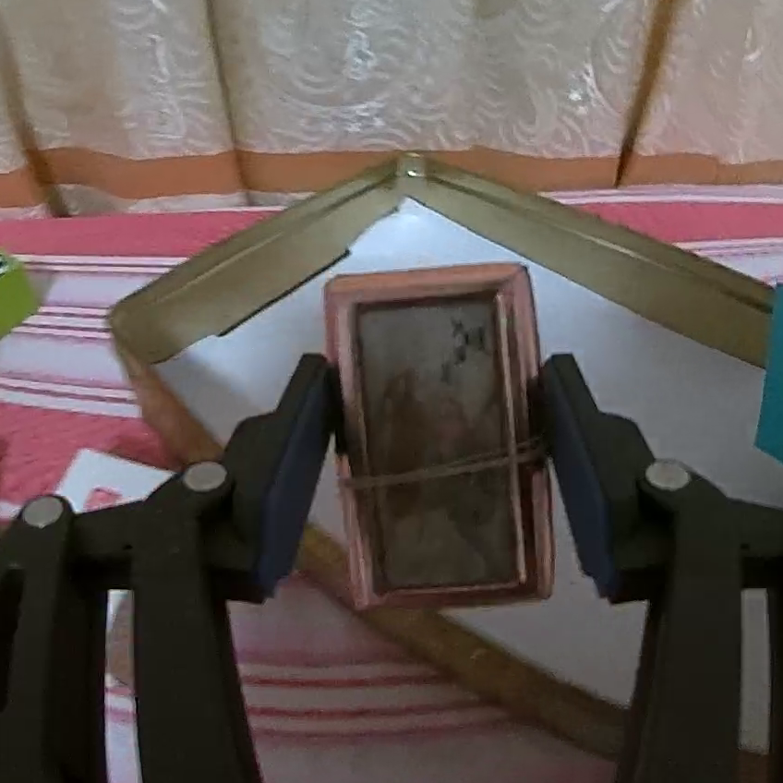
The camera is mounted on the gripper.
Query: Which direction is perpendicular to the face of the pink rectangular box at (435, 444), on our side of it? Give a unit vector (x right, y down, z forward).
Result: x=-0.10, y=-0.08, z=-0.99
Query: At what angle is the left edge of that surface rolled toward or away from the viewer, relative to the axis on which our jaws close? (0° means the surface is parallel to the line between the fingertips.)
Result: 2° away.
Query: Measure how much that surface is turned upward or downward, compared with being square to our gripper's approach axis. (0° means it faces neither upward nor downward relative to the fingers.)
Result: 37° up.
